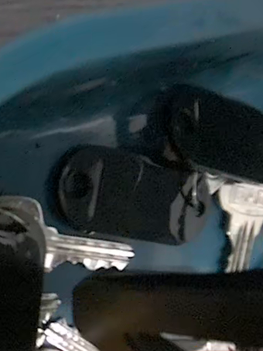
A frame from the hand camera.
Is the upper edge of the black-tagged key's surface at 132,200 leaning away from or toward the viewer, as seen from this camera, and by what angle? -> 8° toward
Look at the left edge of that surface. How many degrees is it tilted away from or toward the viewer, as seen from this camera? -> 41° toward
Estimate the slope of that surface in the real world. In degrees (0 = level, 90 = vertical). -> 2°
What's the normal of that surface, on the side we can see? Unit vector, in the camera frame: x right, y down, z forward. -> [0.66, 0.06, -0.75]
